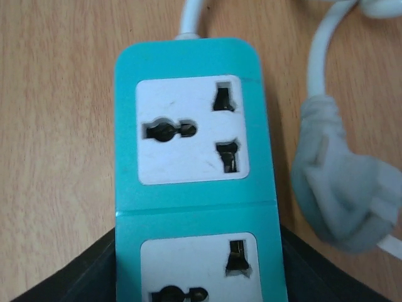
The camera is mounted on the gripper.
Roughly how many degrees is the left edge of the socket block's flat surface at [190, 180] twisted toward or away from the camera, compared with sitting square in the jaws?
toward the camera by 1°
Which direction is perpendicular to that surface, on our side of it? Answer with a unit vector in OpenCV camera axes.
x=0.02, y=-0.17, z=-0.98
